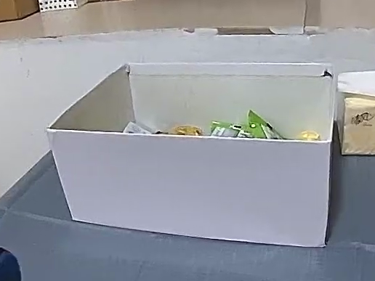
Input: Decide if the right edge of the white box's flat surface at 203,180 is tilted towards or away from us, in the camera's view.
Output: towards
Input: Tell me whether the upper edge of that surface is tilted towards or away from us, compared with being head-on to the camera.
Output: towards
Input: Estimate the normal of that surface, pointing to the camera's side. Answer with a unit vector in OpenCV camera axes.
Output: [-0.29, 0.48, -0.83]
